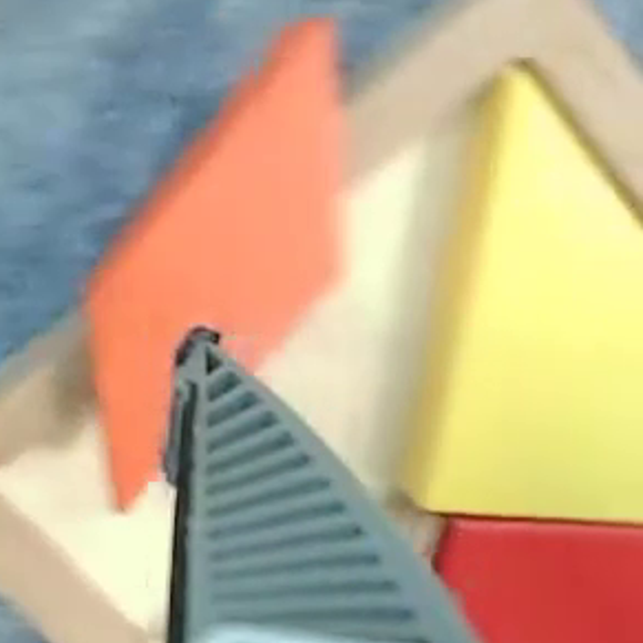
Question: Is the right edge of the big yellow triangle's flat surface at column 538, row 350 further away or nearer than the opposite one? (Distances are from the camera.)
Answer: Further away.

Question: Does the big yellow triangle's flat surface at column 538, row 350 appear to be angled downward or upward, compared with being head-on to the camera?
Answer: Downward.

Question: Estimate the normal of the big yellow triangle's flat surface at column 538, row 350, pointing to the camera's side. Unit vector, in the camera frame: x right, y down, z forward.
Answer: (0.29, 0.37, -0.88)

